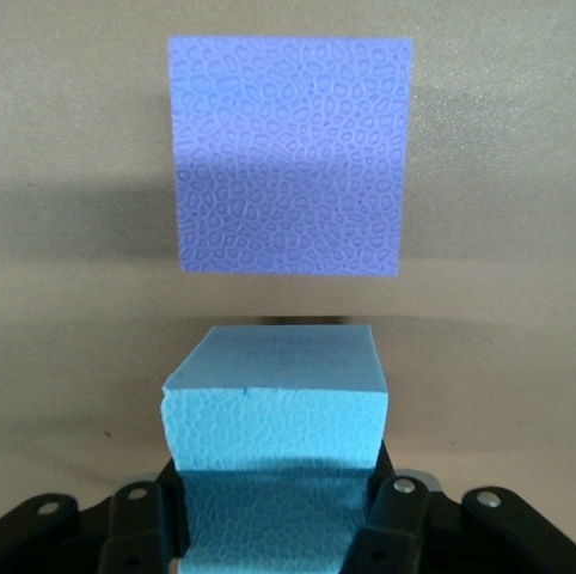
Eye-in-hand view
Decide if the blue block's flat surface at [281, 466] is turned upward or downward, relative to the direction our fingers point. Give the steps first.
Normal (right, down, forward): [-0.06, 0.25, -0.97]
Fingers: [0.05, -0.11, 0.99]
Result: Down

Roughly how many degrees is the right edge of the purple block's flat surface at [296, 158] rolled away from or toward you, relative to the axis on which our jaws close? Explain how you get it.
Normal (right, down, forward): [-0.07, 0.28, -0.96]
Line between the fingertips: [1.00, -0.01, -0.05]
Result: 1° toward

